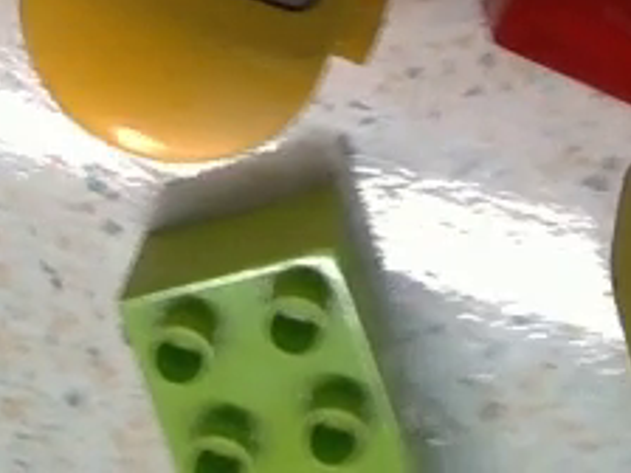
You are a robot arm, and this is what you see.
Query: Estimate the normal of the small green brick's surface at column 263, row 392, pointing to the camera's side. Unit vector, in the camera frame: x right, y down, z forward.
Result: [-0.06, 0.42, -0.91]
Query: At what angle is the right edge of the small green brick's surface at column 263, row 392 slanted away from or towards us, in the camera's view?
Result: towards by 7°
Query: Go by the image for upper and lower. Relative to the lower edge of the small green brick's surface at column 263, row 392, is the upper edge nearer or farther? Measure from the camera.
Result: nearer
